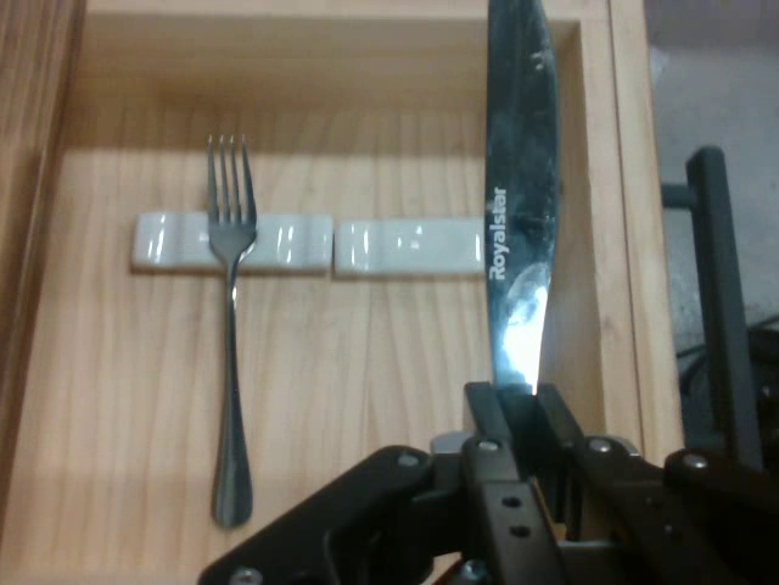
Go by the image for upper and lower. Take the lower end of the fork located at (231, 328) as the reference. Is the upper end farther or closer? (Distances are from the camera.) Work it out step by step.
Ends: upper (231, 136); lower (231, 527)
Axis, lower to upper (right, down, forward): x=-0.06, y=-0.97, z=0.25
Result: farther
